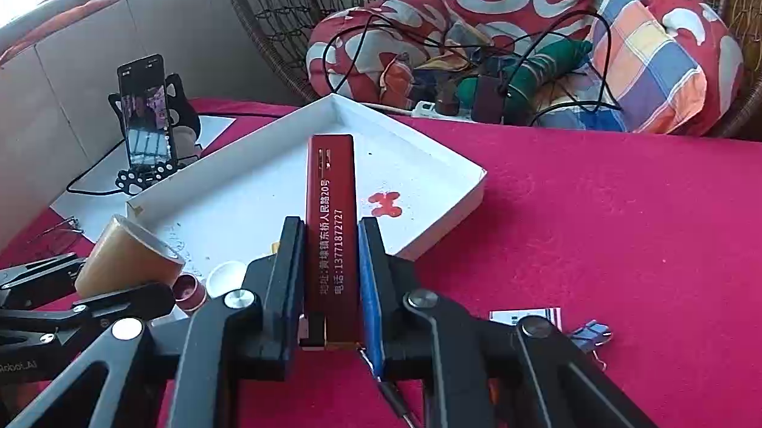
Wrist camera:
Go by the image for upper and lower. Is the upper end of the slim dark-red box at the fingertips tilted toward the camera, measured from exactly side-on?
no
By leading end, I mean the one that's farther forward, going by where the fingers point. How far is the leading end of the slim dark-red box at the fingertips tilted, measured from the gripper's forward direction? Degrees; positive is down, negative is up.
-34
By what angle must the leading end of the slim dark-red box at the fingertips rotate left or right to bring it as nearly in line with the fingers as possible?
turn it right by 1 degree
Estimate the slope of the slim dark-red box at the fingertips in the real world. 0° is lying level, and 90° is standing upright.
16 degrees
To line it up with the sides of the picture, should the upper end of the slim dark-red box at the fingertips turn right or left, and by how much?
turn it right by 1 degree
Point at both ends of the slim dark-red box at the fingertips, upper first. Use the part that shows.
(330, 134) and (335, 349)
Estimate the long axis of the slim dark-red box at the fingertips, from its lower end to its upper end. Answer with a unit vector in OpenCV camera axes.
[-0.09, -0.88, 0.47]
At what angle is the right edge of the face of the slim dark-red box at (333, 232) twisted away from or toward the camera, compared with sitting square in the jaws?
toward the camera by 2 degrees
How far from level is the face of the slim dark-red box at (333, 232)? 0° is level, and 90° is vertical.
19 degrees
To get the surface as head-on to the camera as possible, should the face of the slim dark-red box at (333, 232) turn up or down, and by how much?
turn it down by 25 degrees
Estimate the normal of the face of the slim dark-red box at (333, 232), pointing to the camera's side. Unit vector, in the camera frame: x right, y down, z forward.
[0.08, -0.47, -0.88]
